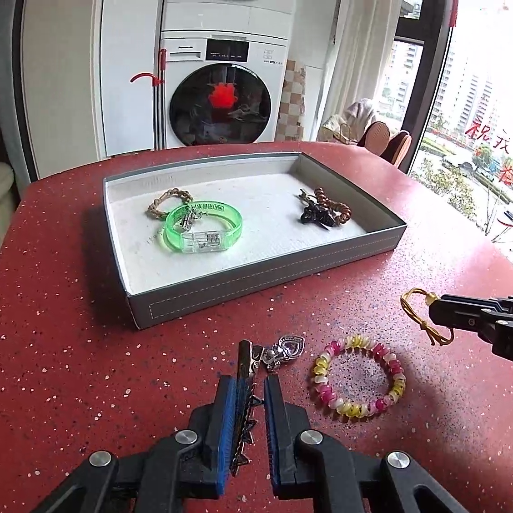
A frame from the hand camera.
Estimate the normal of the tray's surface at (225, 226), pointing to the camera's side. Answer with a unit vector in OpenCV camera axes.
[0.12, -0.77, -0.63]

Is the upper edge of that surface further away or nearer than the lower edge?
Further away

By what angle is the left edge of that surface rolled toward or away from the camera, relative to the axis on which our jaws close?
5 deg toward

